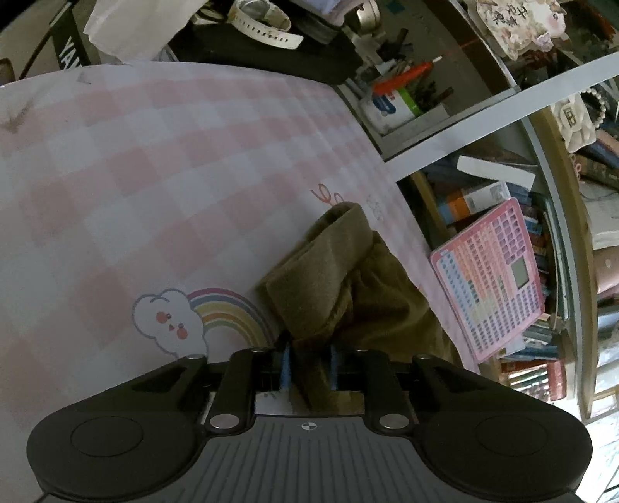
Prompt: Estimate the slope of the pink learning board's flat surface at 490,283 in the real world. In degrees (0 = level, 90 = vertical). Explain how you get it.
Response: Normal (right, down, forward): (0.02, 0.29, -0.96)
Up: (0.74, -0.36, -0.57)
Result: 63°

